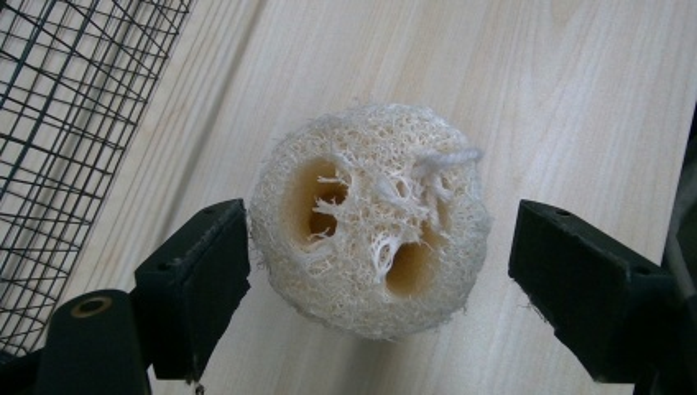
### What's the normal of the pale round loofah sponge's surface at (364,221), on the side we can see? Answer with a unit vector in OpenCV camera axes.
(-0.23, 0.03, -0.97)

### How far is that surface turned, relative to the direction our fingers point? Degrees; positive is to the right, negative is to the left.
-14

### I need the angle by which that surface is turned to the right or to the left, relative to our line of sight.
Left by 11 deg.

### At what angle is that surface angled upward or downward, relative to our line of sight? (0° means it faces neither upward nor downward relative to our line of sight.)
Down by 6 deg.

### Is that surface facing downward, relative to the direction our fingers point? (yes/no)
No.

